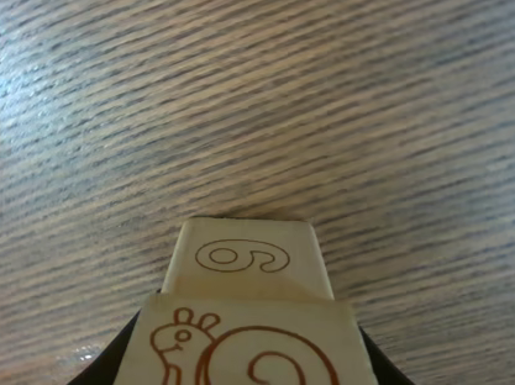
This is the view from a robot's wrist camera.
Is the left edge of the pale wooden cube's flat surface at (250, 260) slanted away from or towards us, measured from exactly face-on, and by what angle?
Towards by 5°
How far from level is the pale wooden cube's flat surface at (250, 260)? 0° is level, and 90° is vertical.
84°
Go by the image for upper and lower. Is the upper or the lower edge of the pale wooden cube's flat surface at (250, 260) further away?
Upper
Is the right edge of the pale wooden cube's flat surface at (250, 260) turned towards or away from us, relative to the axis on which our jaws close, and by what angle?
Away by 2°
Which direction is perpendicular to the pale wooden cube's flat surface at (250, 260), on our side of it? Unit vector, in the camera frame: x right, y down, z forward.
x=0.06, y=-0.87, z=-0.50
